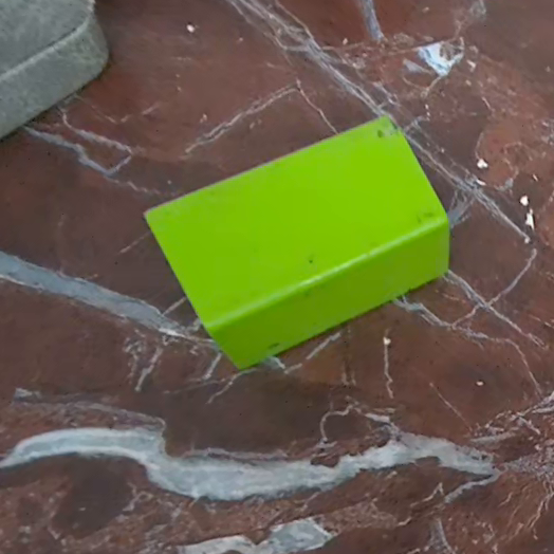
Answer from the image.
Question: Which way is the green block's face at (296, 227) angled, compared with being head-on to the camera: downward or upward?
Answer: Upward

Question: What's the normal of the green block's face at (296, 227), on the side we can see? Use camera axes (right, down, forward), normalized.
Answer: (-0.16, -0.39, -0.91)

